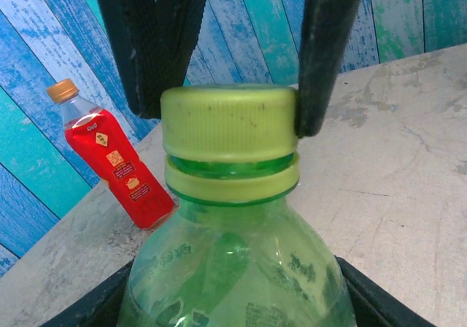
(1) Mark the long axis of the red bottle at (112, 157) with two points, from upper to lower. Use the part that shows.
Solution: (57, 83) and (160, 222)
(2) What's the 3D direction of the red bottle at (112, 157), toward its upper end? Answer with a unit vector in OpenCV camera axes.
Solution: x=-0.41, y=-0.81, z=-0.43
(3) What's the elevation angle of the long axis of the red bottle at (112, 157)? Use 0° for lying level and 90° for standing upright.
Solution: 86 degrees.
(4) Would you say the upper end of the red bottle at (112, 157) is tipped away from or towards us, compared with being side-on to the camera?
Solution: Towards.
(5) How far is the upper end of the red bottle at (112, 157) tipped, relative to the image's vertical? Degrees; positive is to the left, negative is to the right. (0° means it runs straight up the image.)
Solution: 36
